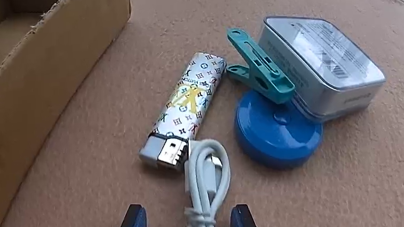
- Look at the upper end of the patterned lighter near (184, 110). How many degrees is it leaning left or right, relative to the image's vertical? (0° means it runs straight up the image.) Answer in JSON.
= {"direction": "right", "degrees": 26}
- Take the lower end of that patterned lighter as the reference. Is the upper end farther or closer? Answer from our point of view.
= farther
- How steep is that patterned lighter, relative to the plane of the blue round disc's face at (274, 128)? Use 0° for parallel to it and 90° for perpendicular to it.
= 0°
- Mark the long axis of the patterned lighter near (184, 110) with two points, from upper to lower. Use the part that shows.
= (212, 52) and (156, 168)
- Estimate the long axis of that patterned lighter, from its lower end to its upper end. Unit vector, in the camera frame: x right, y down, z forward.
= (0.34, -0.77, 0.54)
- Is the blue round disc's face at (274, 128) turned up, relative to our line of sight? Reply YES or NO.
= YES
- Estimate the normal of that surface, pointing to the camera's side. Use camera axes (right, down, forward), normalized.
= (0.02, -0.57, -0.82)
